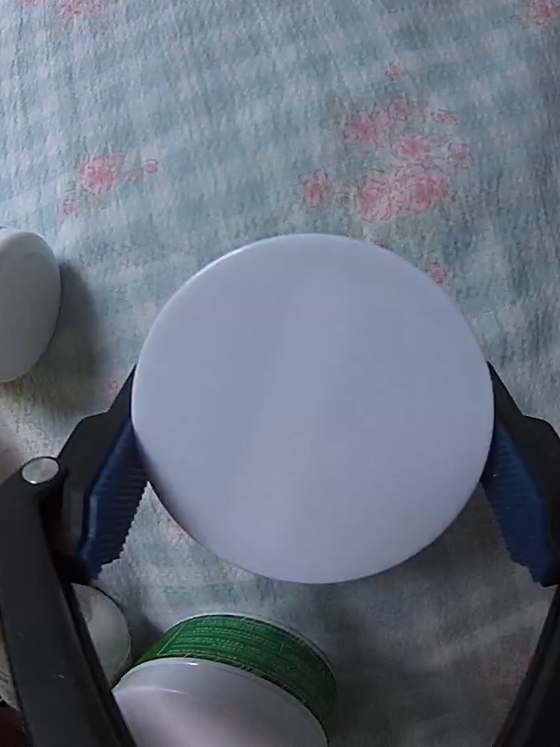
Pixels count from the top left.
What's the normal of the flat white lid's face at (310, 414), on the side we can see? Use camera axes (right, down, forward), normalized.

[-0.11, 0.03, -0.99]

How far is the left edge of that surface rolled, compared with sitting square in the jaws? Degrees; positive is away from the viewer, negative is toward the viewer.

3

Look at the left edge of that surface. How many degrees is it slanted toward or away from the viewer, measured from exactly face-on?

away from the viewer by 3°

